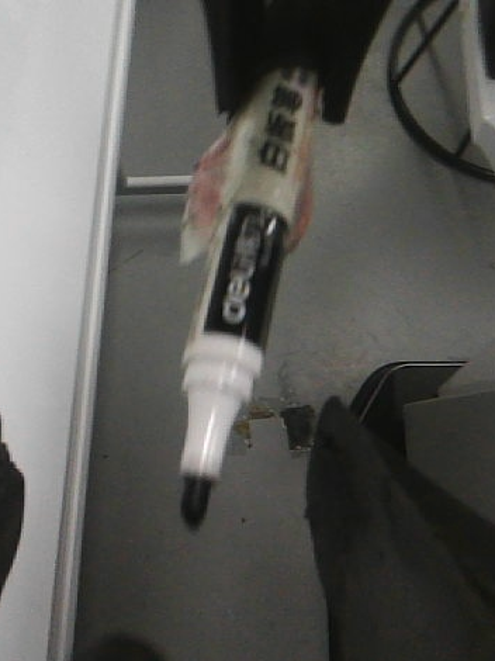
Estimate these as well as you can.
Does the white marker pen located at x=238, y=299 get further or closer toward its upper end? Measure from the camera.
Further

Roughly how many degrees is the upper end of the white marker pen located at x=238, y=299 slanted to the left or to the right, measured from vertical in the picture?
12 degrees to the right

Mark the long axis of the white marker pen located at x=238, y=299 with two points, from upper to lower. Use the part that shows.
x=289, y=68 and x=189, y=526

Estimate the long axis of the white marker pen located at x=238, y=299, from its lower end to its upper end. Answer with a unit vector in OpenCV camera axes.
[0.19, -0.89, 0.41]

